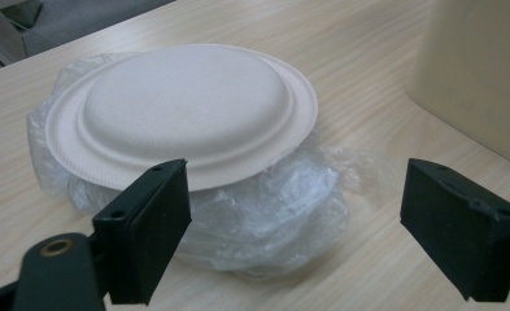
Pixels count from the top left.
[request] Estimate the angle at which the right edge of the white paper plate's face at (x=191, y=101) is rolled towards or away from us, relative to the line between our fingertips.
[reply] Away by 3°
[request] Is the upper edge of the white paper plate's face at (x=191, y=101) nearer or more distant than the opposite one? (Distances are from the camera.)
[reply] More distant
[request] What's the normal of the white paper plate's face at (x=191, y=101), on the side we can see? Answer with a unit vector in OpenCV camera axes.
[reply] (0.00, -0.61, -0.79)
